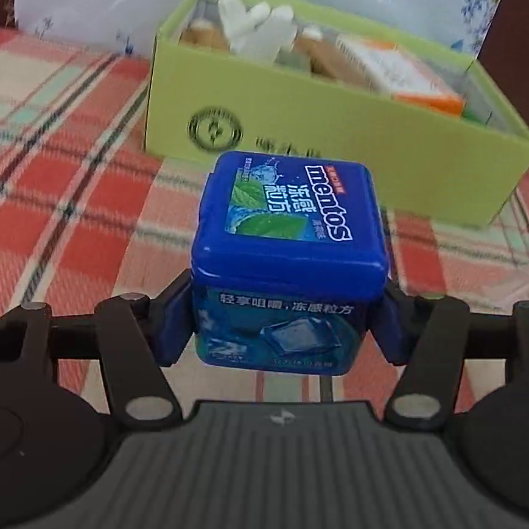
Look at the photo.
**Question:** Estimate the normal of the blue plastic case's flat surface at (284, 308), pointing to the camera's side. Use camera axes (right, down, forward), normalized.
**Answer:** [-0.04, 0.62, -0.79]

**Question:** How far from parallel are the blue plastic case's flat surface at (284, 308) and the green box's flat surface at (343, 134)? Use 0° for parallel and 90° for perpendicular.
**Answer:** 13 degrees.

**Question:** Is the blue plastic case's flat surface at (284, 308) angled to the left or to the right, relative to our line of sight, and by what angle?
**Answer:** 0 degrees.

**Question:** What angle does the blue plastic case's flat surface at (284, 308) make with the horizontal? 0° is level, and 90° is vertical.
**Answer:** 79 degrees.

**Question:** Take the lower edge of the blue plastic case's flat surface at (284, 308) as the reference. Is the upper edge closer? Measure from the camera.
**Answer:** Yes.

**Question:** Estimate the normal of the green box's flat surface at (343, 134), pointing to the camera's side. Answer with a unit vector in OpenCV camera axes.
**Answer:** [-0.05, 0.77, -0.63]

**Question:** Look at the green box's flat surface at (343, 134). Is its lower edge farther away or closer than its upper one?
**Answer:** Farther away.

